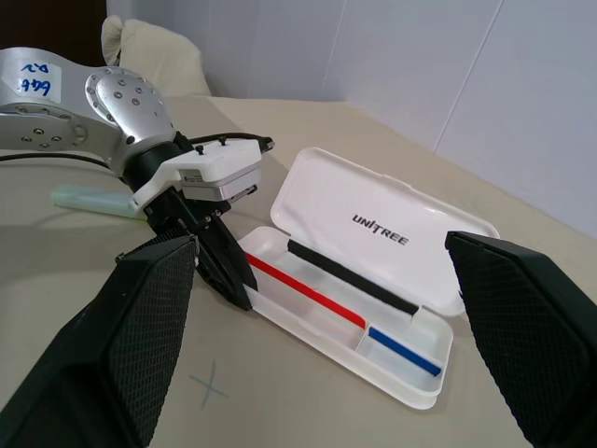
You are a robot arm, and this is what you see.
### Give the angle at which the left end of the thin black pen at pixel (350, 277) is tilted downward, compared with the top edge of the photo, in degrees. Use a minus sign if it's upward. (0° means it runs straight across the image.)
-28

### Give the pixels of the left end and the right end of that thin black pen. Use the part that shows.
(287, 243) and (416, 312)

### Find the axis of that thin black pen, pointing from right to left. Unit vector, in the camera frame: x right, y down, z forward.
[-0.87, -0.45, 0.21]

